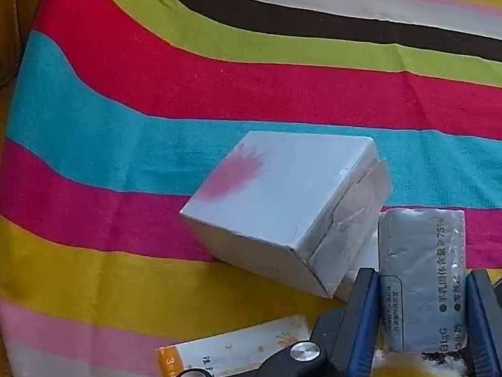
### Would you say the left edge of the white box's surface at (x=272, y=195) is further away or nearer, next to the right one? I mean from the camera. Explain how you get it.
Normal (right, down, forward): x=-0.51, y=-0.69, z=-0.51
Result: further away

